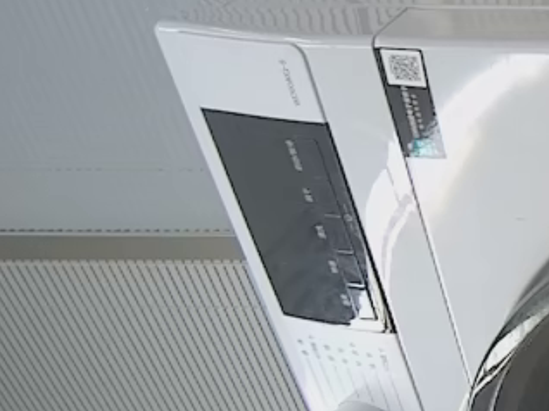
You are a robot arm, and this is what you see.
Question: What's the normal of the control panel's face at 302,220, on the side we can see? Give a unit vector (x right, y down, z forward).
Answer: x=-0.56, y=0.54, z=-0.63

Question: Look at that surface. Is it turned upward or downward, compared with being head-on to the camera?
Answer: Down

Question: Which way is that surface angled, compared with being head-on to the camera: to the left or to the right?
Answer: Left

